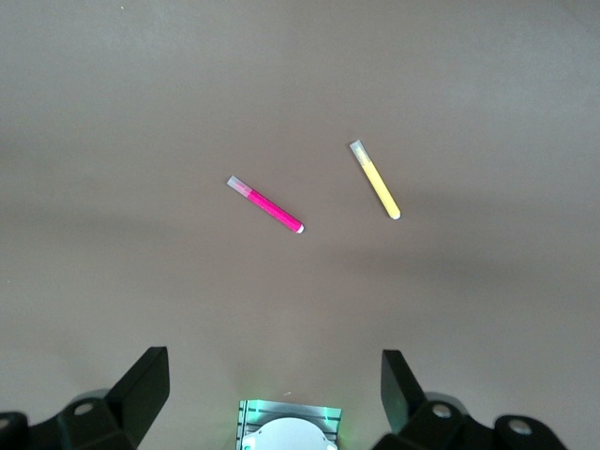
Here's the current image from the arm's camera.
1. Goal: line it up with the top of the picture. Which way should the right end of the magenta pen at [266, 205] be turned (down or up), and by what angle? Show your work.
Ends: right [303, 230]; left [229, 179]
Result: turn it up by 35°
